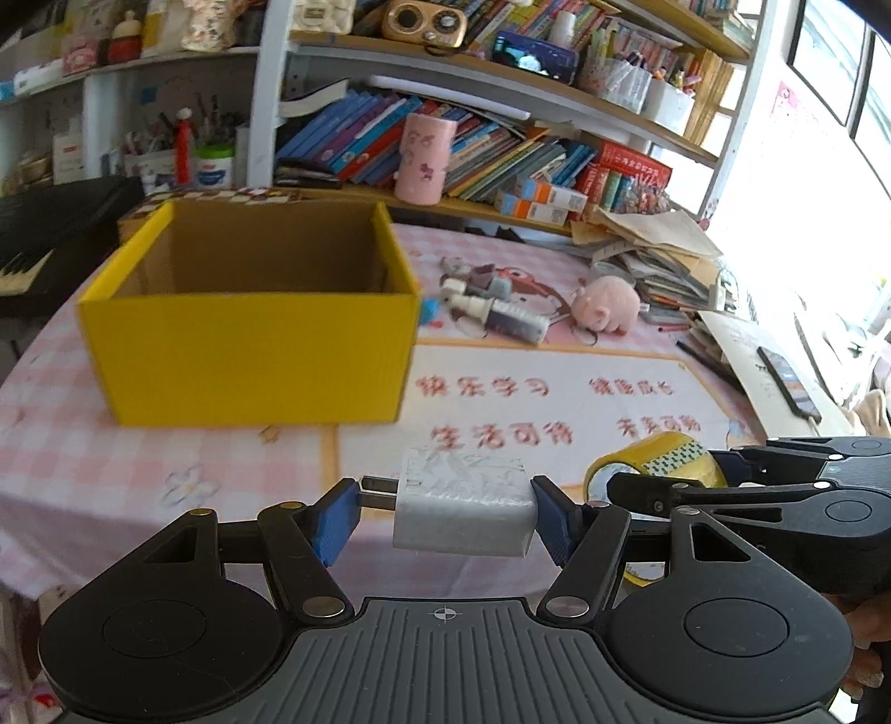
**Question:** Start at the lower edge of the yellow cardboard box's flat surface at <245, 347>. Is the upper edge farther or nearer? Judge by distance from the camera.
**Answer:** nearer

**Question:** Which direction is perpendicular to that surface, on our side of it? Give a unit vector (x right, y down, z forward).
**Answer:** [0.26, 0.63, -0.73]

